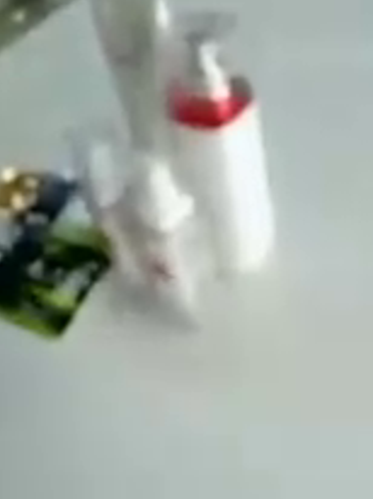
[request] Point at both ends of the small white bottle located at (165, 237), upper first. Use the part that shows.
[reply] (146, 155) and (184, 320)
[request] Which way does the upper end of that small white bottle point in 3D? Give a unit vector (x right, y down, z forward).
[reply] [-0.16, -0.76, -0.63]
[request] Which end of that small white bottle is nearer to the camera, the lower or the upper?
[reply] Upper
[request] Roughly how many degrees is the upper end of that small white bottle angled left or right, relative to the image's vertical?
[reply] Left by 13°
